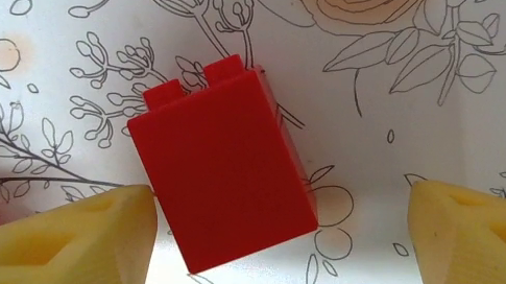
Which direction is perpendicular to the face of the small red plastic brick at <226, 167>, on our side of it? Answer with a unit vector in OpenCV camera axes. (-0.12, 0.24, -0.96)
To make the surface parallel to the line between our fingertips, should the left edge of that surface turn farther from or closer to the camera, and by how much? Turn it 3 degrees closer to the camera
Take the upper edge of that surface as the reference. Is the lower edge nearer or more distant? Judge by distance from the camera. More distant
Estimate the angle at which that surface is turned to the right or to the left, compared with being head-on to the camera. 11 degrees to the left
